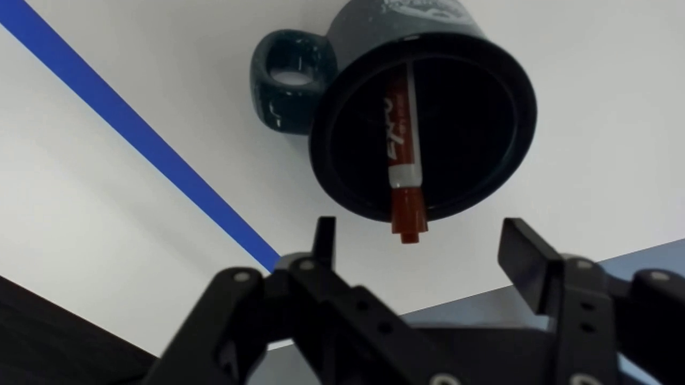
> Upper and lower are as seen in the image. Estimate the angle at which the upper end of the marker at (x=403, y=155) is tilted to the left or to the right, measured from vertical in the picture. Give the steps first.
Ends: upper (x=397, y=64); lower (x=410, y=243)
Result: to the left by 4°
